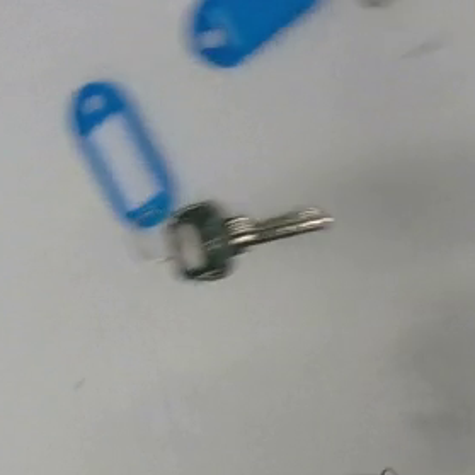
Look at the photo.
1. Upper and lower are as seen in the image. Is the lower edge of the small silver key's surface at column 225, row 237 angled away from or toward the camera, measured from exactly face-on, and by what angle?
5° toward
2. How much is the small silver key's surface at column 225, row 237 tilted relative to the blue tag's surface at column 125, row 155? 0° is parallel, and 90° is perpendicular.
1°
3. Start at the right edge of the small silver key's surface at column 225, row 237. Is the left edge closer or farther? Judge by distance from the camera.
farther
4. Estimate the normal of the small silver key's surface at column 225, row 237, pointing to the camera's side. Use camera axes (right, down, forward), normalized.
(-0.37, -0.08, -0.93)
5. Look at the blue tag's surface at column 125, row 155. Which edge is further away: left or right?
left
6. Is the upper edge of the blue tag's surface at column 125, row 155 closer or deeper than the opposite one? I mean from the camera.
deeper
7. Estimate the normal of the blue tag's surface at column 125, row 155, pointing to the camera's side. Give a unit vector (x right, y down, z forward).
(-0.38, -0.09, -0.92)
